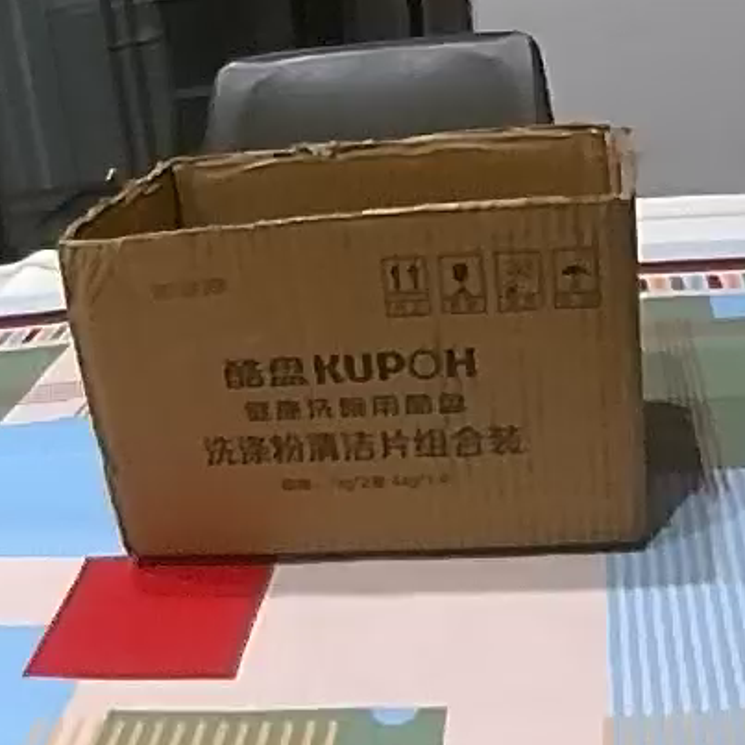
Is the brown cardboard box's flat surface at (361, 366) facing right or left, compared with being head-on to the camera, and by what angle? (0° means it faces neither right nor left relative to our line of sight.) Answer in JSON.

{"direction": "left", "degrees": 12}

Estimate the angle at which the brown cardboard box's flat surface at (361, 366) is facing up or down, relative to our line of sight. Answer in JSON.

{"direction": "down", "degrees": 25}

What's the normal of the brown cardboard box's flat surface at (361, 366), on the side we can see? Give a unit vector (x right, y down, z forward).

(-0.18, 0.41, -0.89)

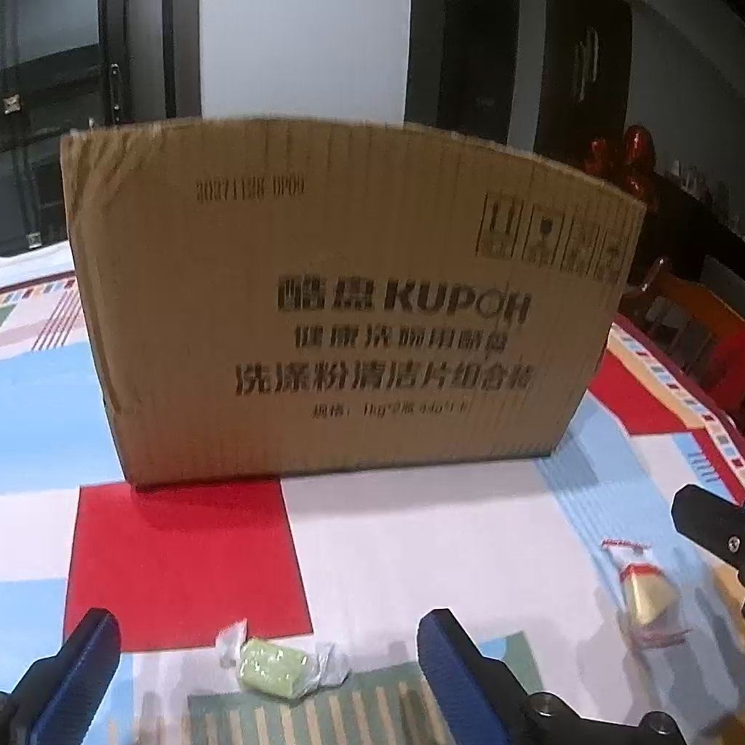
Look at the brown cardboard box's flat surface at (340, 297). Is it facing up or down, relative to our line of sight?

down

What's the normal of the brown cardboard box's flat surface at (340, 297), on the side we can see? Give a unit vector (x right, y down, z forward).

(0.29, 0.54, -0.79)

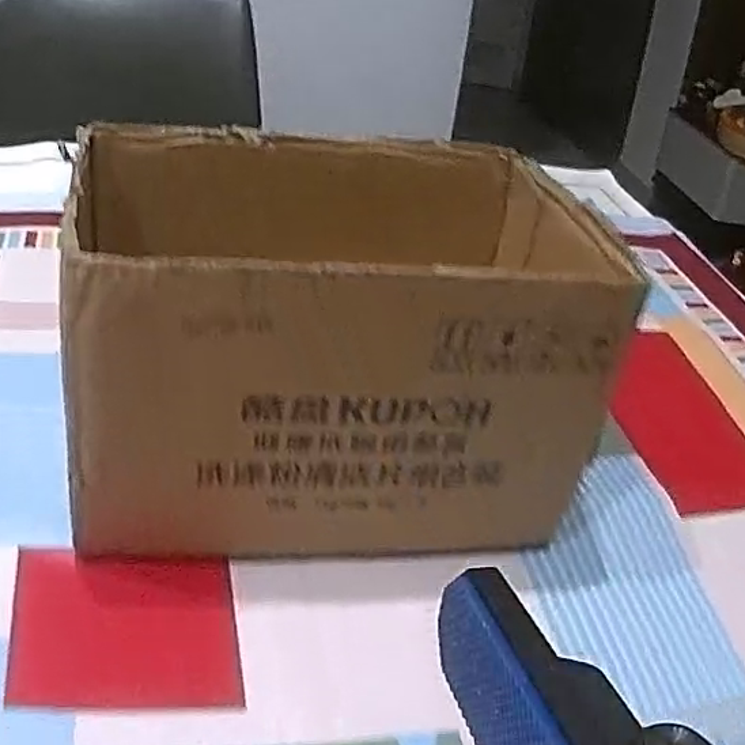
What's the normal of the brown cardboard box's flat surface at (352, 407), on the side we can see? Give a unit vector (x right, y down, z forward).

(0.21, 0.59, -0.78)

